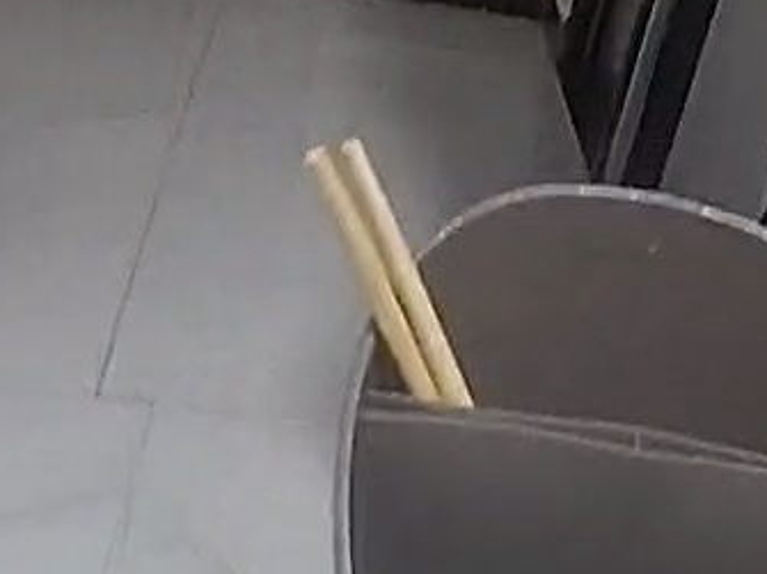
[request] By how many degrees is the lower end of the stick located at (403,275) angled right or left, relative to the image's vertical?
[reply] 23° right
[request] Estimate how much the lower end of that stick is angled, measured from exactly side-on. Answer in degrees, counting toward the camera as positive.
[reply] -22
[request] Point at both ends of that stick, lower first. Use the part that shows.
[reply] (460,411) and (345,141)
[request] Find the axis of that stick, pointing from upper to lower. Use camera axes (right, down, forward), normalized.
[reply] (0.36, 0.86, 0.37)
